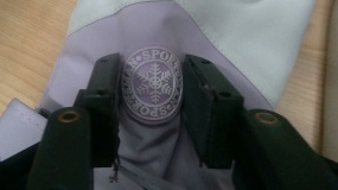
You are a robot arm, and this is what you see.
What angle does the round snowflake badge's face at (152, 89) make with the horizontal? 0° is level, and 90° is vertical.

11 deg.

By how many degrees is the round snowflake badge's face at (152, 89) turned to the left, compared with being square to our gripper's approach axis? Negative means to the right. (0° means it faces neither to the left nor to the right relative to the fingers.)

0

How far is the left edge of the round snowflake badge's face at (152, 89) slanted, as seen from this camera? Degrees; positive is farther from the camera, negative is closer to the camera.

-6

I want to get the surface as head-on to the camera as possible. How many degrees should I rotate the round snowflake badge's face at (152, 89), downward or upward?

Turn it 11 deg downward.

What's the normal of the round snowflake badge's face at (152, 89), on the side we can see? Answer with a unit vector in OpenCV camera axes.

[0.17, -0.18, -0.97]

